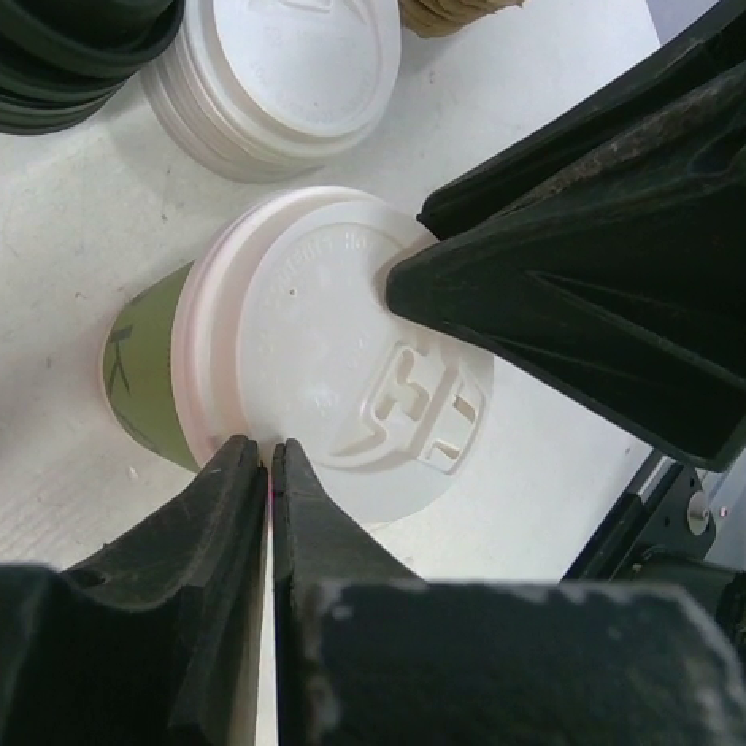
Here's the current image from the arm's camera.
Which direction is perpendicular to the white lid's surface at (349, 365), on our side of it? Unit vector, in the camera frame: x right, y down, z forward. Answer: x=0.57, y=-0.03, z=-0.82
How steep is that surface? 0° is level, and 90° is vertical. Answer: 6 degrees
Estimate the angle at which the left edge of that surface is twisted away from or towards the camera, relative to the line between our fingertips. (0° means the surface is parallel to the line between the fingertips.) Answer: 29 degrees towards
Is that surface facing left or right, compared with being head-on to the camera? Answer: right
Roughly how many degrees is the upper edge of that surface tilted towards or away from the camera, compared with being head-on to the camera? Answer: 3 degrees away
